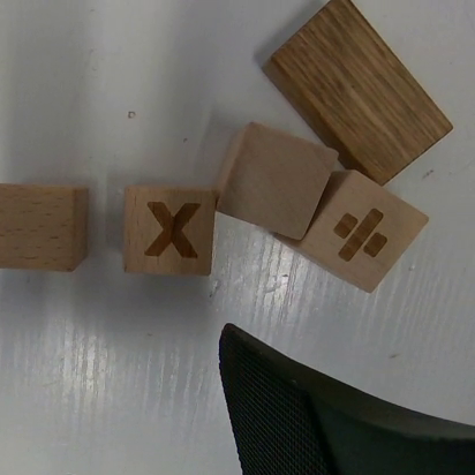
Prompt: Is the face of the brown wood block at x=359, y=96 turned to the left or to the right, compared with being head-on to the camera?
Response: right

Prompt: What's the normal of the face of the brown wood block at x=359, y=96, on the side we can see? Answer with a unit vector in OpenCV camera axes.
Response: x=0.18, y=0.12, z=-0.98

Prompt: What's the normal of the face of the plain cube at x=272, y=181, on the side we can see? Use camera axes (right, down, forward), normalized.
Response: x=0.16, y=0.11, z=-0.98

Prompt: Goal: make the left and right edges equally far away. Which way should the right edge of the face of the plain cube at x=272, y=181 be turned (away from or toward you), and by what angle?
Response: turn it 13 deg toward me

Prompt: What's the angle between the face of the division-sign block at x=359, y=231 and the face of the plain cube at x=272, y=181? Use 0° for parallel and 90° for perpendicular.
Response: 1 deg

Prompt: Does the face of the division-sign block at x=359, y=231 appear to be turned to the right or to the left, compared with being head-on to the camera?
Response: right

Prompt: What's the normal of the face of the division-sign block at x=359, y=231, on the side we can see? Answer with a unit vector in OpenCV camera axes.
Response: x=0.17, y=0.11, z=-0.98

